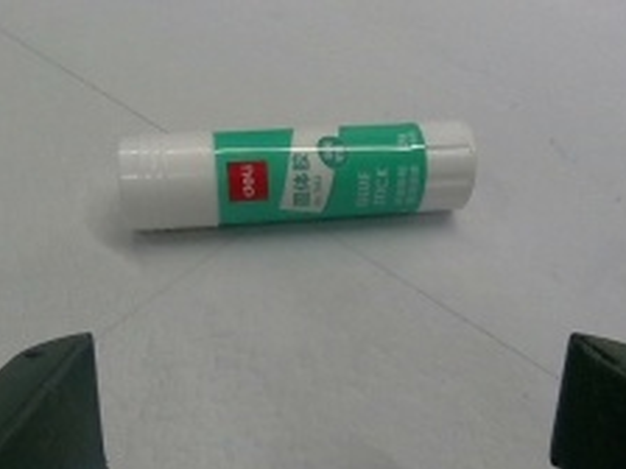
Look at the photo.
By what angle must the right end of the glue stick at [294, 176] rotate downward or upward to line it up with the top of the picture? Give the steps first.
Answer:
Ends: right [473, 168]; left [119, 184]
Result: Turn it down by 3 degrees
